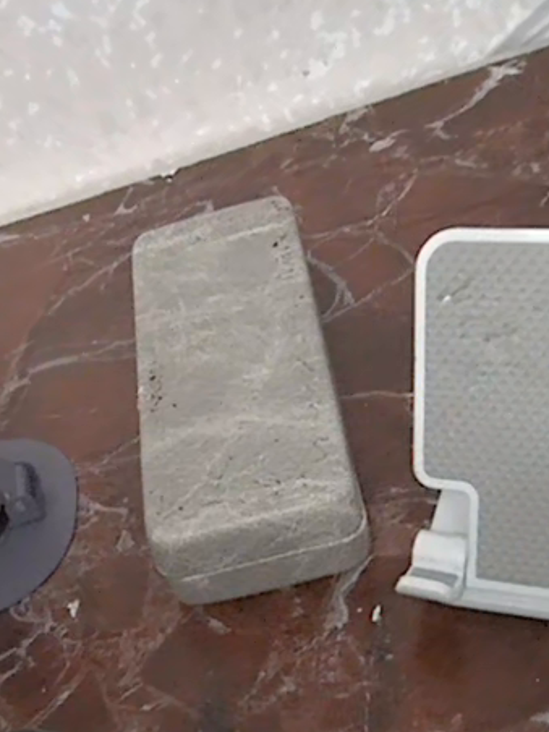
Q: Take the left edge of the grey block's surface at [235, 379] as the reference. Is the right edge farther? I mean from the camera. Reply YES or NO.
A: NO
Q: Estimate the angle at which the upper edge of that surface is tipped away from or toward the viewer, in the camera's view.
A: 49° away.
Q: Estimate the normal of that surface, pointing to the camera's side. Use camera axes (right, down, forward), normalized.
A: [-0.21, -0.74, -0.64]
